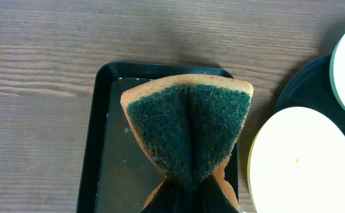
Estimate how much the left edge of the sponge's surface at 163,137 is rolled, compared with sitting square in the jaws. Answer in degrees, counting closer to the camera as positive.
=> 4
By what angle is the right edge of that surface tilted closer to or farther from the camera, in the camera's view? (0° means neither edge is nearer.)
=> 4 degrees closer to the camera
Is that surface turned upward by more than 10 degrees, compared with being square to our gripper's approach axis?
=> Yep
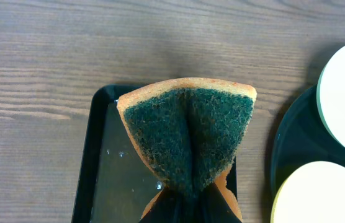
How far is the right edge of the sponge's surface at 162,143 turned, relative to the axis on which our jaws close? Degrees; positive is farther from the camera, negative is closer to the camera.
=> 5
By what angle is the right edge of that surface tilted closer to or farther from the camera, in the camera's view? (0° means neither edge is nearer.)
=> 2 degrees closer to the camera
